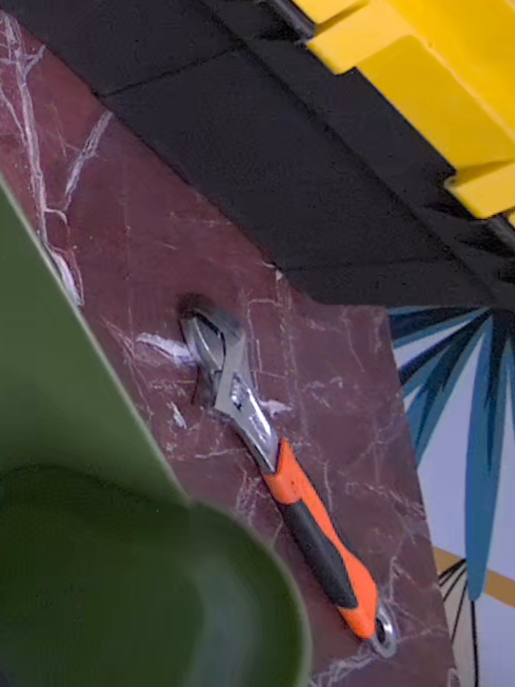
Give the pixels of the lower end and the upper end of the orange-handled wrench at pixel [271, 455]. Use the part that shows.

[385, 656] and [184, 300]

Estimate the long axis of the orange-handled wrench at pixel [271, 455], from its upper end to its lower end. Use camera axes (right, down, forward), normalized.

x=0.36, y=0.83, z=0.43

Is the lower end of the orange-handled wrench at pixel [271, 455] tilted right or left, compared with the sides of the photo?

Right.

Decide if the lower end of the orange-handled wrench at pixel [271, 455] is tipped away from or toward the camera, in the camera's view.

Away.

